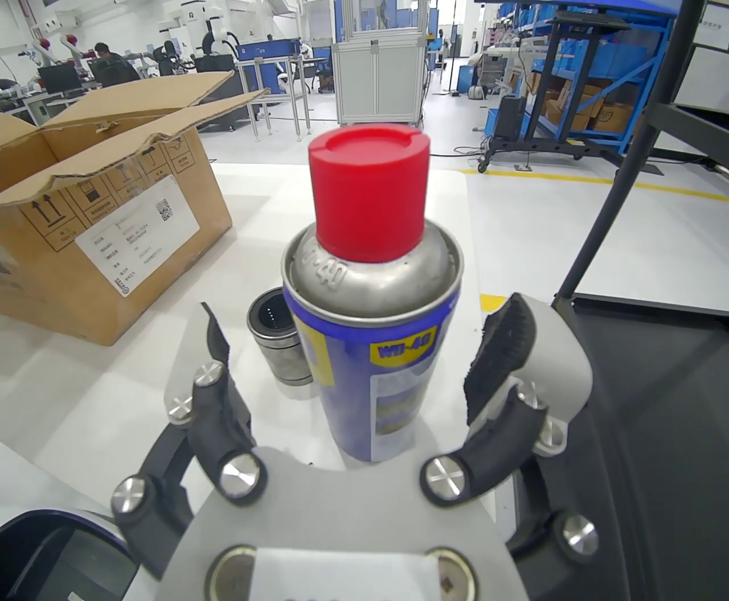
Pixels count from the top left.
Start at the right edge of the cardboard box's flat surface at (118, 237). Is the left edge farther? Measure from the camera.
No.
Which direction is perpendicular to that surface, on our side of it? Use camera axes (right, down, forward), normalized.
[0.97, 0.17, -0.18]
